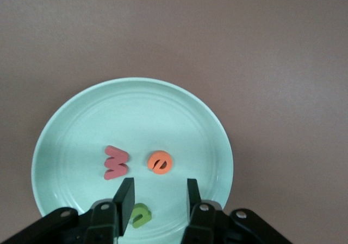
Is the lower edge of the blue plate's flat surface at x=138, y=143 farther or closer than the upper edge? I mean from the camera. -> farther
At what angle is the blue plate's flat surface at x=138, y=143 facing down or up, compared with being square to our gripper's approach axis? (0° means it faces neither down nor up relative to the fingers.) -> down by 2 degrees
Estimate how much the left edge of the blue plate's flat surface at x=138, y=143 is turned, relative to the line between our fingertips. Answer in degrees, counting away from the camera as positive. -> -7
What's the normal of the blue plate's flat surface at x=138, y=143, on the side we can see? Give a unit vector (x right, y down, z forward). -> x=0.12, y=0.18, z=-0.98
